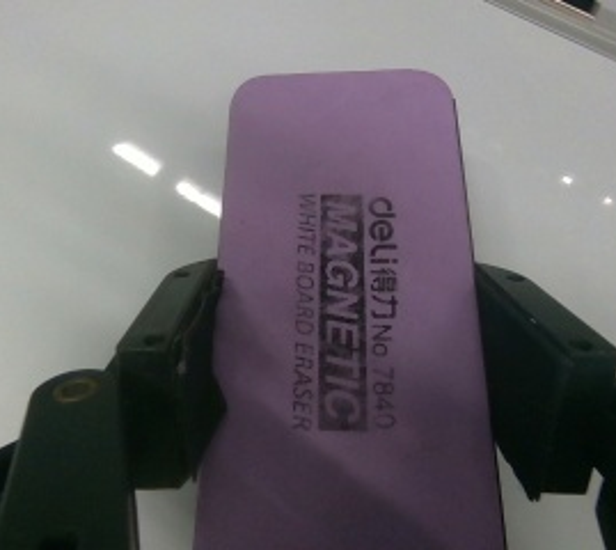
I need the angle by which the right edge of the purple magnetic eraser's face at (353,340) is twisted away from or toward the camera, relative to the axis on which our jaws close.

6 degrees toward

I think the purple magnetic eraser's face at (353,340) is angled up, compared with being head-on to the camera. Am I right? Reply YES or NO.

YES

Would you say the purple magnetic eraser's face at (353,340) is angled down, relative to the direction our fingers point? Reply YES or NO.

NO

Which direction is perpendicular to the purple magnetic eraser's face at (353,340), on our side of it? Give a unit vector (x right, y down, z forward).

[-0.06, -0.31, -0.95]

